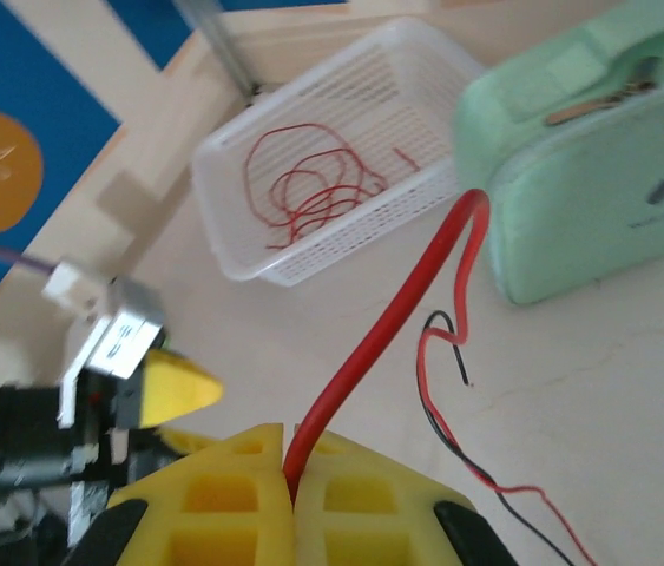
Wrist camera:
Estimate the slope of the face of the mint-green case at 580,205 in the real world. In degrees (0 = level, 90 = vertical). 89 deg
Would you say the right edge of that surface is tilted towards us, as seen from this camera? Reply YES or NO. NO
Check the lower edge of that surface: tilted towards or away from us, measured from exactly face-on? Away
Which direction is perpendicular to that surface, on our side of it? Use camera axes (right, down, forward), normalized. (0.24, 0.79, -0.56)
